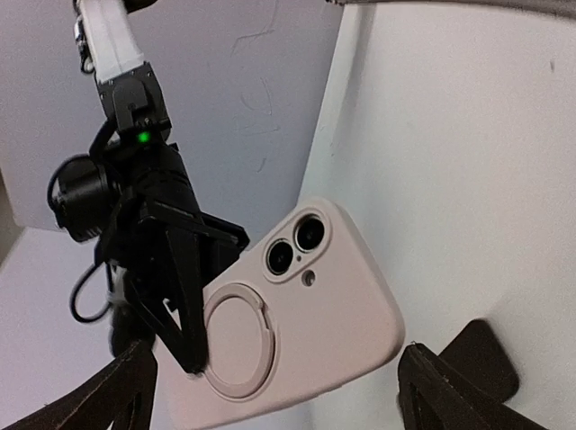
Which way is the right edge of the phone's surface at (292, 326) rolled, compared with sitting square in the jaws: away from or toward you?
toward me

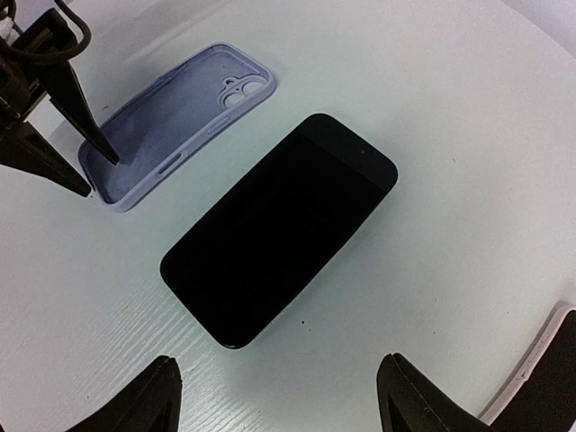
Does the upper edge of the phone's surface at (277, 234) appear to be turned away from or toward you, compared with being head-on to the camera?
away from me

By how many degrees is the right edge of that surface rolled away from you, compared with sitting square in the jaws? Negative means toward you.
-5

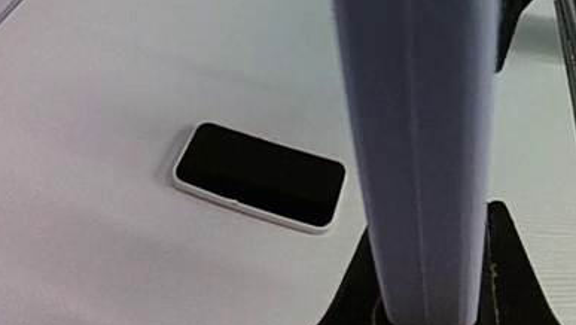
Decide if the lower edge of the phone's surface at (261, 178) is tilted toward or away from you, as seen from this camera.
toward me

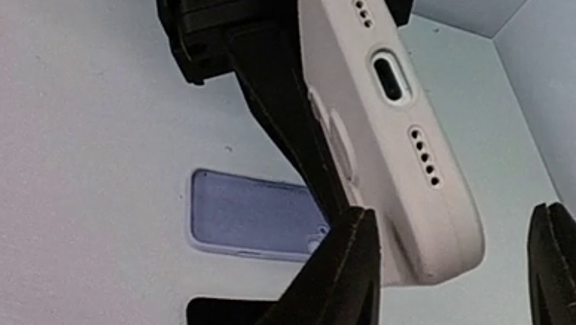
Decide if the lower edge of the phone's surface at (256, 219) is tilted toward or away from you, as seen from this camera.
toward me

